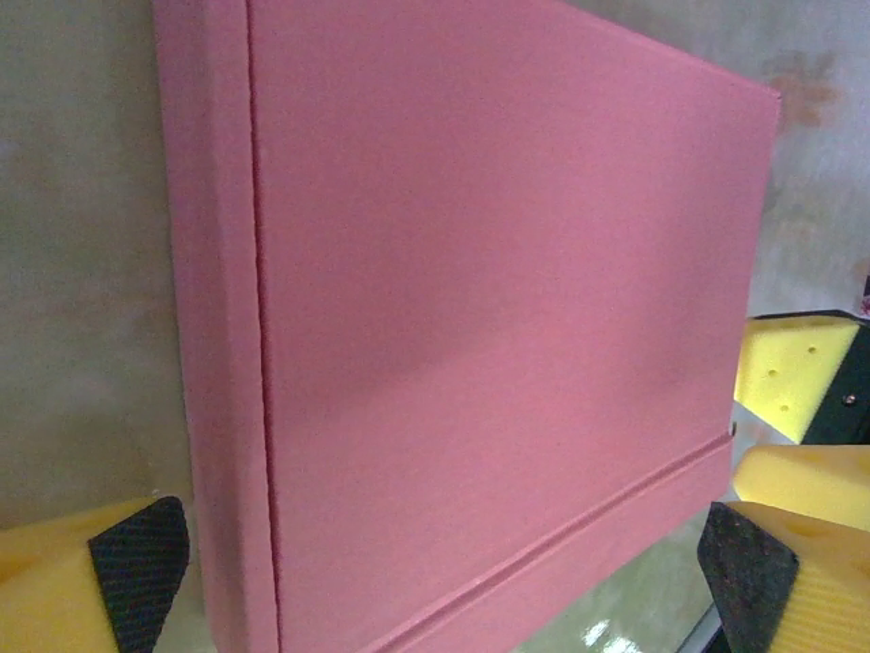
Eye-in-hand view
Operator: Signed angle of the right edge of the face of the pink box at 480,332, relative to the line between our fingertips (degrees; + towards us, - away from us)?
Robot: -39
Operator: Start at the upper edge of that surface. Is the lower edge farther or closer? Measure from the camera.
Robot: farther
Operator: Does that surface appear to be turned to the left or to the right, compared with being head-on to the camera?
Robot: right
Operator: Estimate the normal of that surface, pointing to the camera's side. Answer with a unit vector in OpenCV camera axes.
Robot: (0.62, 0.17, -0.77)
